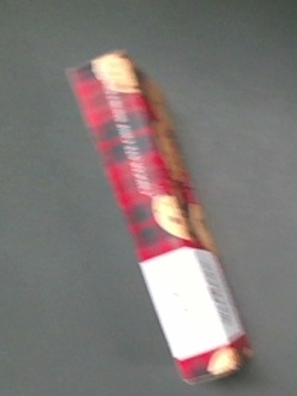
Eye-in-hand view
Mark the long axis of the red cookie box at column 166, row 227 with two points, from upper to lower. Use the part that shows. column 104, row 54 and column 221, row 377
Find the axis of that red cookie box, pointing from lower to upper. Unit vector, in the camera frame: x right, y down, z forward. (-0.30, -0.90, 0.33)
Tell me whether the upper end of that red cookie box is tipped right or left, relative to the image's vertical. left
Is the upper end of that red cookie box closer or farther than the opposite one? farther
